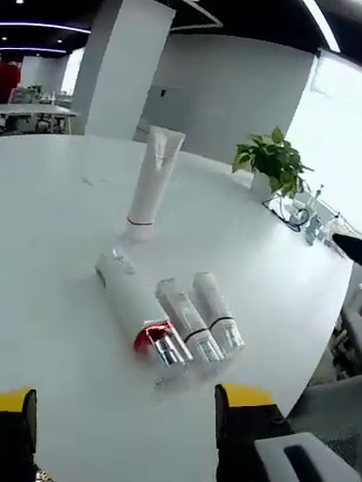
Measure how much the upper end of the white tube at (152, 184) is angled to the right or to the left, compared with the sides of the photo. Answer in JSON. {"direction": "right", "degrees": 16}
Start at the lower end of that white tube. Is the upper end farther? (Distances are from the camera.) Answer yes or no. no
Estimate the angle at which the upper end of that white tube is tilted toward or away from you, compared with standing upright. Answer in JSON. {"direction": "away", "degrees": 2}
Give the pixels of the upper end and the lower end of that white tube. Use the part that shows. (168, 129) and (135, 240)
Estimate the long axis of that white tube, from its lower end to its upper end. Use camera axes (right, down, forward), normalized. x=0.35, y=-0.82, z=-0.45
